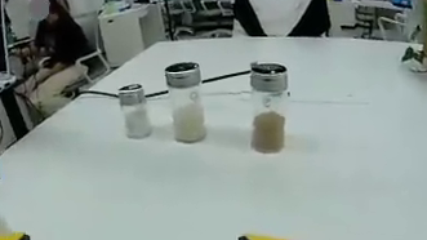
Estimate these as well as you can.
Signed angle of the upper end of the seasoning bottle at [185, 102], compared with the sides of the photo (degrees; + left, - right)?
7
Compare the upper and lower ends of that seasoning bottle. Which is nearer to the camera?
upper
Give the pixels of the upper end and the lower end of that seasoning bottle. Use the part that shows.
[180, 62] and [190, 142]
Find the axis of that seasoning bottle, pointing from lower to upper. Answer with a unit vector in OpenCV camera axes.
x=-0.05, y=-0.88, z=-0.47
